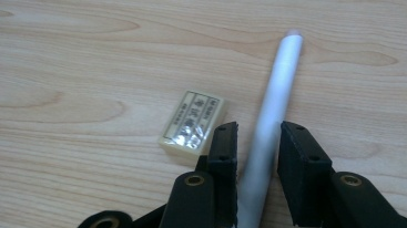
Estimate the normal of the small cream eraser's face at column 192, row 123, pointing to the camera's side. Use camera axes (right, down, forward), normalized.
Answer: (-0.14, -0.48, -0.87)
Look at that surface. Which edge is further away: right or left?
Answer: The left edge
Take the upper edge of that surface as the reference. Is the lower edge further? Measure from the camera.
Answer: No
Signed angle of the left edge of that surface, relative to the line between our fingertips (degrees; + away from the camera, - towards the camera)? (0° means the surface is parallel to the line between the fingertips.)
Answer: 2
